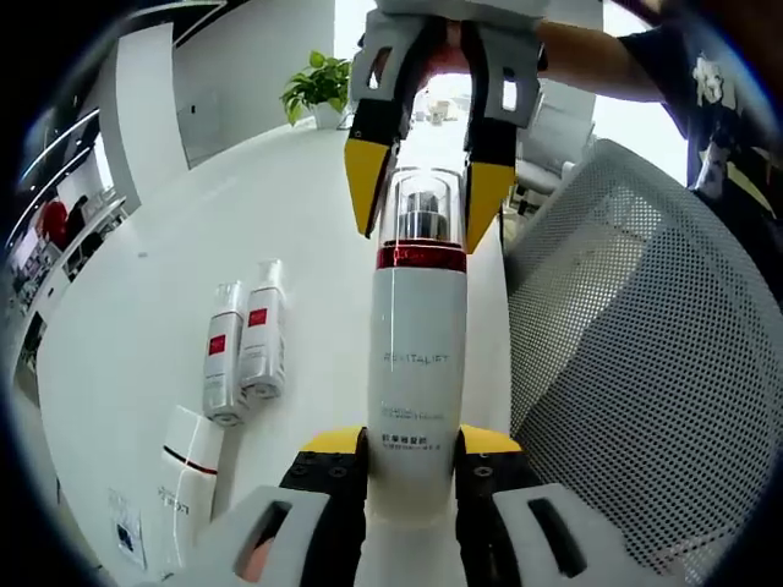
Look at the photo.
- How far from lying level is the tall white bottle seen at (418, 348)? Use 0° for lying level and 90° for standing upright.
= 34 degrees
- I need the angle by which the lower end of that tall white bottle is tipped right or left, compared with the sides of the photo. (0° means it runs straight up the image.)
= Left by 3 degrees
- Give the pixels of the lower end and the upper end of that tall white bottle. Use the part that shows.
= (407, 524) and (424, 169)
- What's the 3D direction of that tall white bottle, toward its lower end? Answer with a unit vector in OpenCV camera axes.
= (-0.05, 0.98, -0.18)
